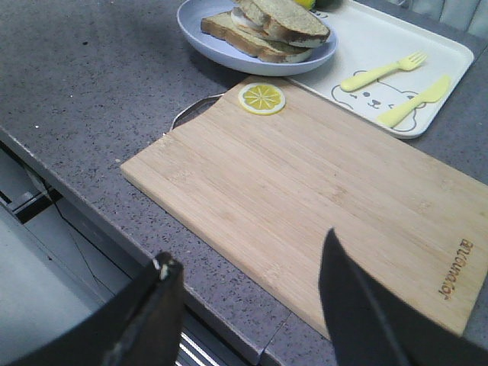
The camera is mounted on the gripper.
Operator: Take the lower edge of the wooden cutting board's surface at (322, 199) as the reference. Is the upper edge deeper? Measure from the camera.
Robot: Yes
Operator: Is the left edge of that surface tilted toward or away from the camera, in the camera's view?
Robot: Toward
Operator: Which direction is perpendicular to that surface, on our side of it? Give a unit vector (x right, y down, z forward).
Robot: (0.07, -0.62, -0.78)
